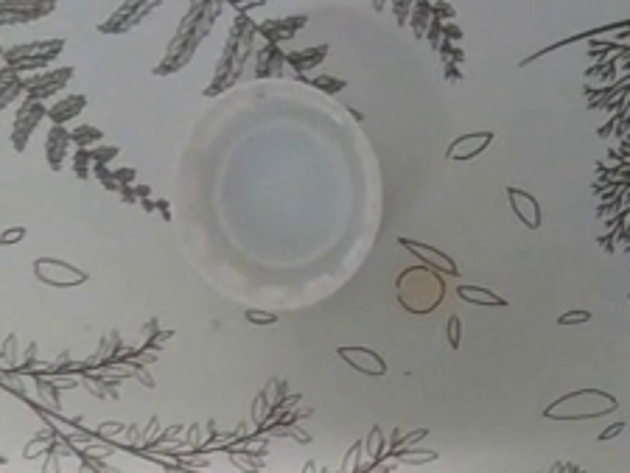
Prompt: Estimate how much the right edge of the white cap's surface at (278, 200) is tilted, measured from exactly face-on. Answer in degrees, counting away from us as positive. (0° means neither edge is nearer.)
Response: -8

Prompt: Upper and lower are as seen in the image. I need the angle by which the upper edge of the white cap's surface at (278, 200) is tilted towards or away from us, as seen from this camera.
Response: towards by 3°

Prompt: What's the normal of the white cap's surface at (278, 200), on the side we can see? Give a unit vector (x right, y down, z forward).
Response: x=-0.11, y=0.09, z=-0.99

